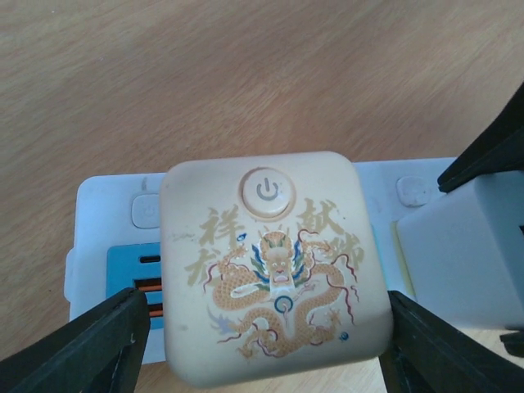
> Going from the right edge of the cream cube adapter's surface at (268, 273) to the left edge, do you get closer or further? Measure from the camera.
Closer.
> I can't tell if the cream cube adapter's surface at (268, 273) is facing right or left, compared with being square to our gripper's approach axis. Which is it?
Right.
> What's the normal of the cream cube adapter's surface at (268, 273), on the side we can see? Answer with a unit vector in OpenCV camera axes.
x=0.12, y=-0.32, z=-0.94
